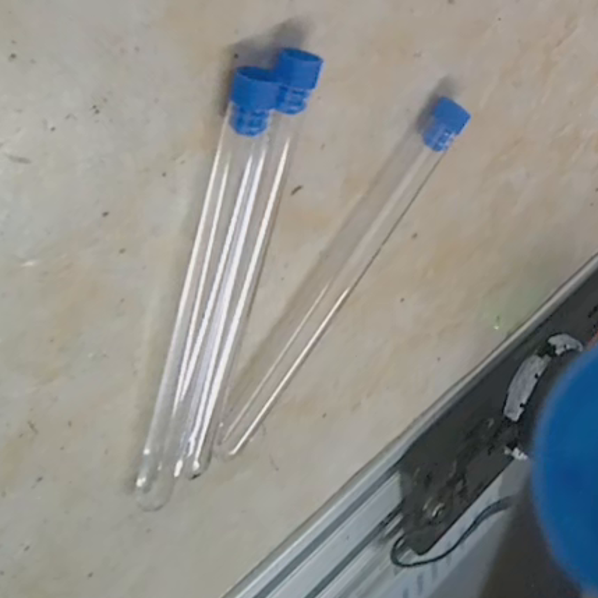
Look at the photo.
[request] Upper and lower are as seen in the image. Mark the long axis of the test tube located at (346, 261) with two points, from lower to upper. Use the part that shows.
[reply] (219, 446) and (455, 101)
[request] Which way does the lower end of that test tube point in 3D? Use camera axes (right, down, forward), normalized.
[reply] [-0.59, 0.81, 0.02]
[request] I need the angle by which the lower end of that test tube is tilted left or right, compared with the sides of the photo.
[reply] 34 degrees left.
